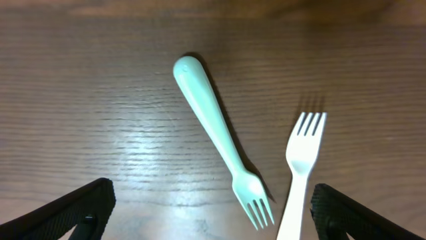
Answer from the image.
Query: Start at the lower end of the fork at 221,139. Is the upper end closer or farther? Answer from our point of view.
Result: Closer.
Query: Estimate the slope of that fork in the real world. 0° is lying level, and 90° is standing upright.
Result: 1 degree.
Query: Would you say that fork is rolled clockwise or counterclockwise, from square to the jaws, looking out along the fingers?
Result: Counterclockwise.
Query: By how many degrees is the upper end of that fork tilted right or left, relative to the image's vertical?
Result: 27 degrees left.
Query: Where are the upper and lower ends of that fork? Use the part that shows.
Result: 180,58 and 266,227
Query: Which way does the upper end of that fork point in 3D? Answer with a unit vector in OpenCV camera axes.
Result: [-0.43, -0.86, -0.28]
